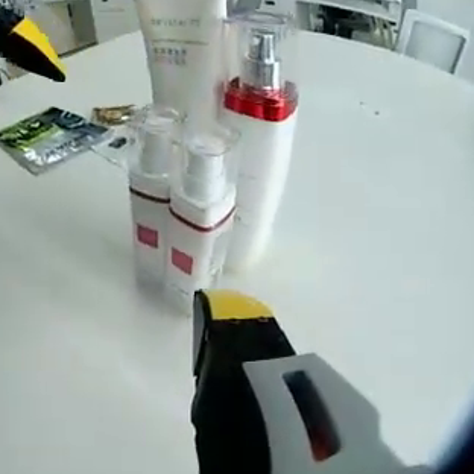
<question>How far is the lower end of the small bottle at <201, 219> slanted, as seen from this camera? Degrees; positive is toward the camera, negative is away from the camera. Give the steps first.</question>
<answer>Ends: lower <184, 310>; upper <209, 127>
Axis, upper to lower (right, down, forward): (-0.17, 0.76, 0.63)
Result: -41</answer>
